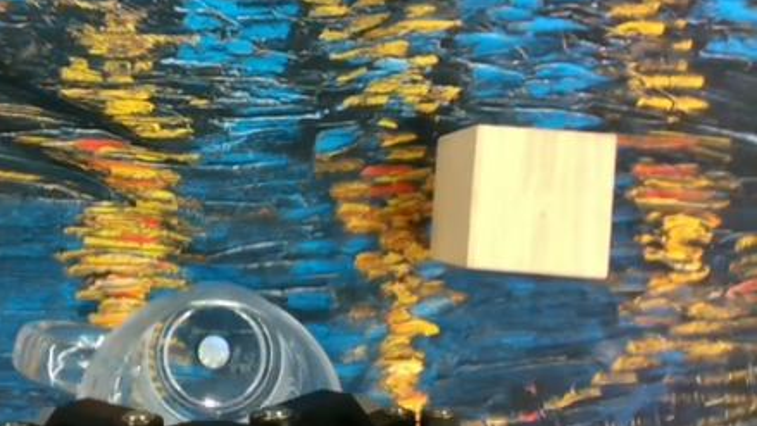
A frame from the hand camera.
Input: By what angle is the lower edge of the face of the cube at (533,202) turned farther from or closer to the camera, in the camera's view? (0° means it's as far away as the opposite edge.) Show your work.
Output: Normal (right, down, forward): (0.18, 0.00, -0.98)
Result: closer to the camera by 1°
